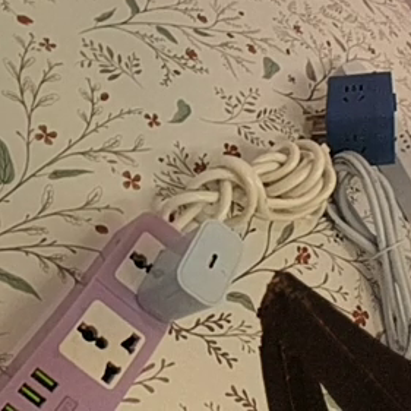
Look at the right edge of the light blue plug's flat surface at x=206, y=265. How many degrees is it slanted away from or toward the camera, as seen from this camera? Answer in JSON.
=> {"direction": "away", "degrees": 35}
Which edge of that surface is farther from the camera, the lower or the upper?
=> Upper.
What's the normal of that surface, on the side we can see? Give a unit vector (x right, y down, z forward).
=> x=0.54, y=-0.37, z=-0.75
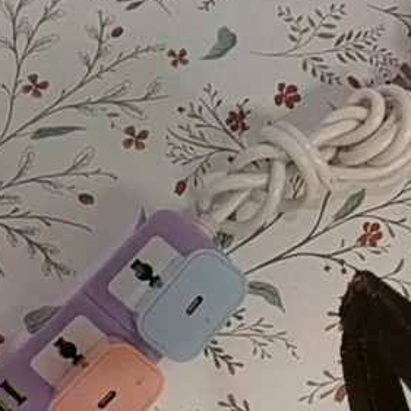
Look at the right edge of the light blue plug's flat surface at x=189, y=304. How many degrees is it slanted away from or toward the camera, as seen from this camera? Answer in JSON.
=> {"direction": "away", "degrees": 10}
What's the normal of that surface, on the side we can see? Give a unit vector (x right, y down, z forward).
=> x=0.20, y=-0.14, z=-0.97
